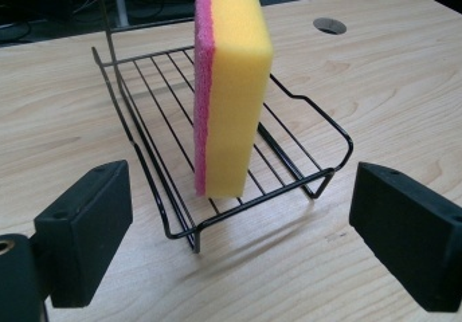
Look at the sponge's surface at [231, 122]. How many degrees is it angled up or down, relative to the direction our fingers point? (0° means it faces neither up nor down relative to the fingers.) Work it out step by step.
Normal (right, down, forward): x=0.04, y=0.77, z=-0.63
Fingers: x=-0.06, y=-0.30, z=0.95
Result: 33° down
